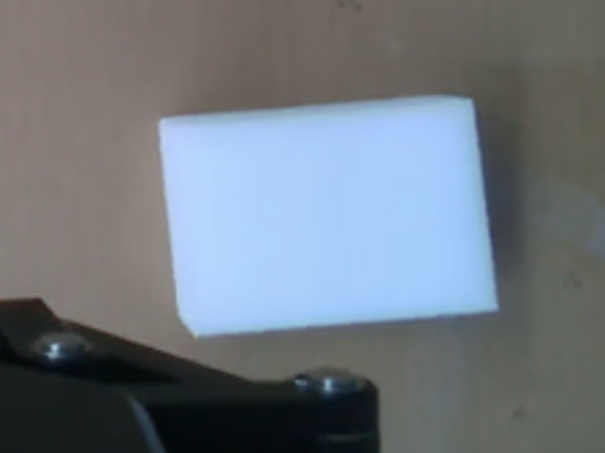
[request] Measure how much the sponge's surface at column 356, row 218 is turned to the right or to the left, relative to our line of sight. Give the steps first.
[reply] Normal (right, down, forward): [0.22, 0.09, -0.97]
Result: To the right by 15 degrees.
